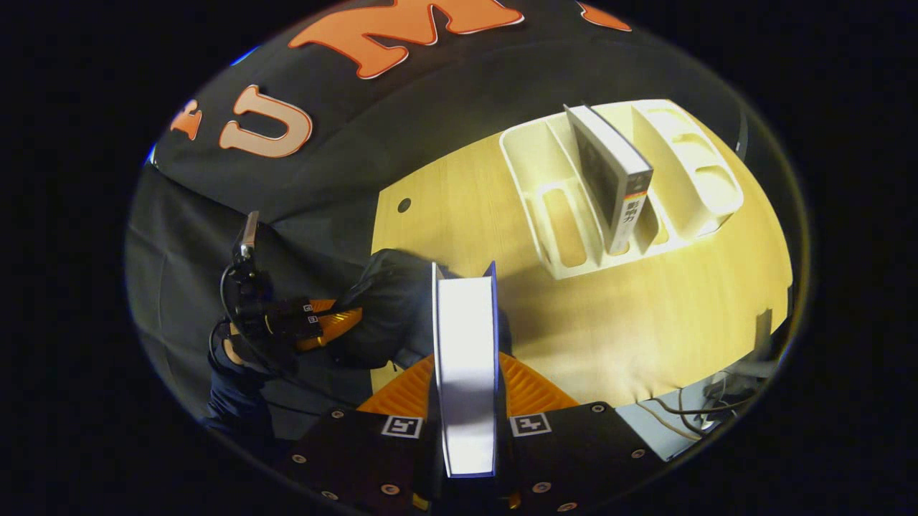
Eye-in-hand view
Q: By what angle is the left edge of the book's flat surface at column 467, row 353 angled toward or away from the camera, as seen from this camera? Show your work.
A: Normal (right, down, forward): x=-0.06, y=-0.32, z=-0.94
Result: 2 deg away
